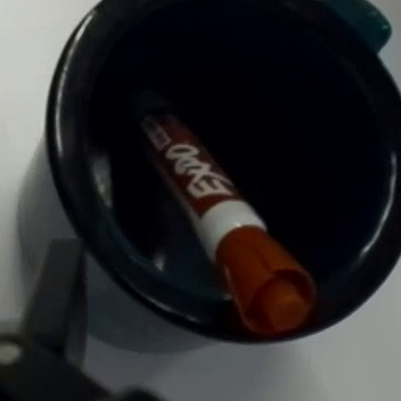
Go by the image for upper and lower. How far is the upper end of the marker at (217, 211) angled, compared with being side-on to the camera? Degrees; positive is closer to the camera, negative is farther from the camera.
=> -52
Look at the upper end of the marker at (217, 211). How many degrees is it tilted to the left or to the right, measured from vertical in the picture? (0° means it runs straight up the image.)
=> 35° left
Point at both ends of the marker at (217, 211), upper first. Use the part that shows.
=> (138, 97) and (297, 328)
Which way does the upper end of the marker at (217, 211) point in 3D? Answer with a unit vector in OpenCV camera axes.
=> (-0.35, -0.52, 0.78)
